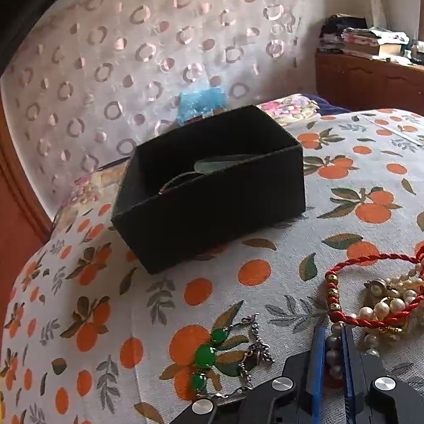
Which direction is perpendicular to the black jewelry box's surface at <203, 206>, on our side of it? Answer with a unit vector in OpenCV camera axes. x=0.17, y=0.56, z=-0.81
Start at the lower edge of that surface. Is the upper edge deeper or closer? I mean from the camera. Closer
